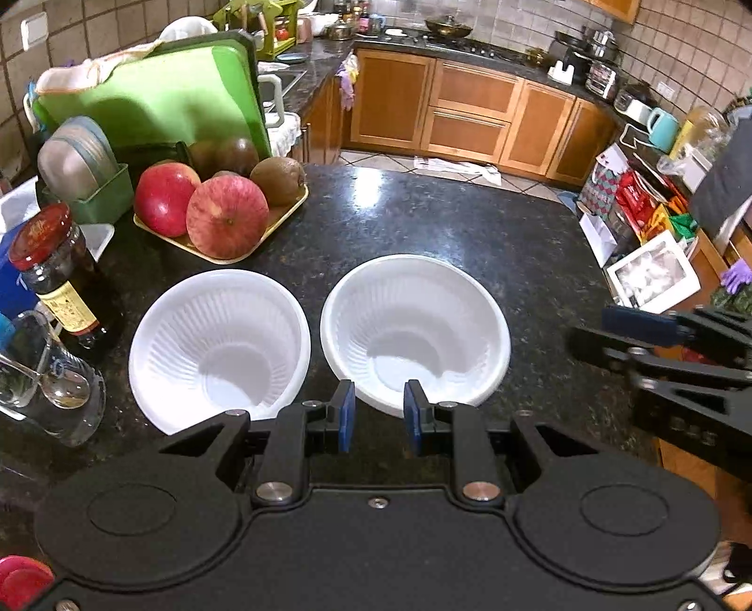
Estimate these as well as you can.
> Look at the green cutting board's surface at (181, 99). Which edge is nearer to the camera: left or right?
Right.
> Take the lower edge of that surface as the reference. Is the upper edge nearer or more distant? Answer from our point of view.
Nearer.
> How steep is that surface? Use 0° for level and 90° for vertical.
69°.
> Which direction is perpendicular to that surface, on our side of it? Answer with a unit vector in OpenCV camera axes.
[-0.07, 0.96, -0.28]
